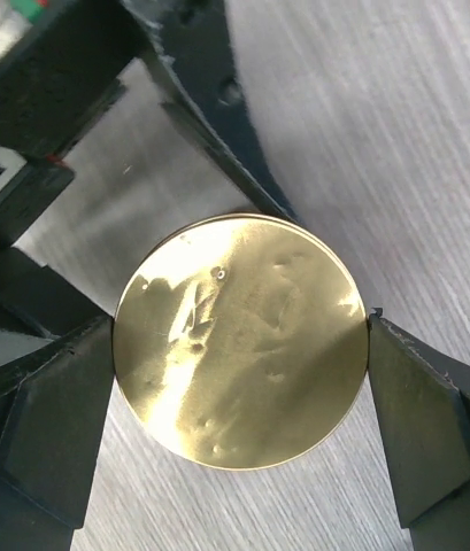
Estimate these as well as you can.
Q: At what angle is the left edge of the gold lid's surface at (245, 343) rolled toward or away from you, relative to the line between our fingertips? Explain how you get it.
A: Normal (right, down, forward): [-0.02, 0.12, -0.99]
Line between the fingertips: [1.00, 0.01, -0.03]
Result: 1° toward
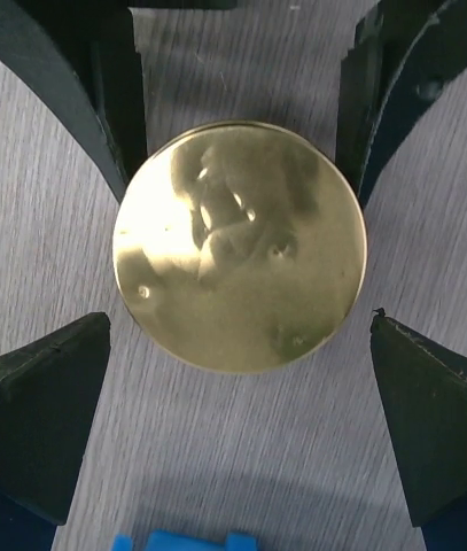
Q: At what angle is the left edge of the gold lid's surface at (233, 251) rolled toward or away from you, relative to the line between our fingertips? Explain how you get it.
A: Normal (right, down, forward): [0.04, 0.24, -0.97]
Line between the fingertips: [1.00, 0.01, -0.03]
Result: 4° toward
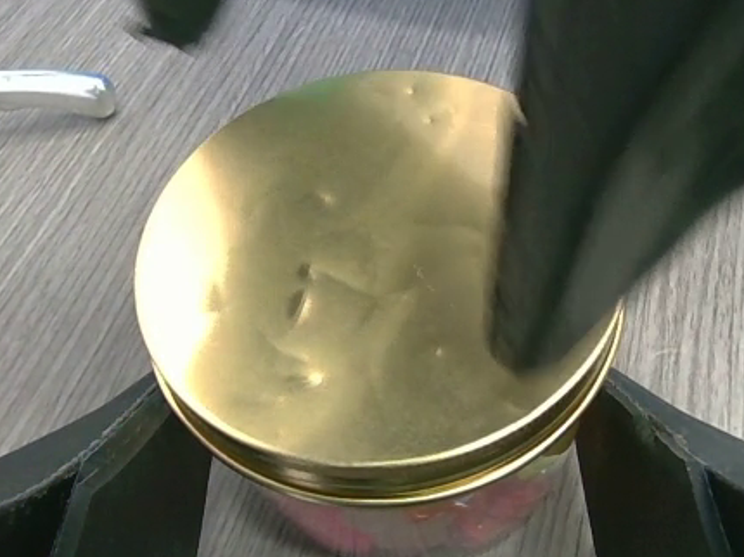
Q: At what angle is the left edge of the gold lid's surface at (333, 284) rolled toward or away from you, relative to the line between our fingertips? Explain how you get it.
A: Normal (right, down, forward): [-0.12, -0.55, -0.83]
Line between the fingertips: [1.00, 0.00, -0.05]
Result: 4° away
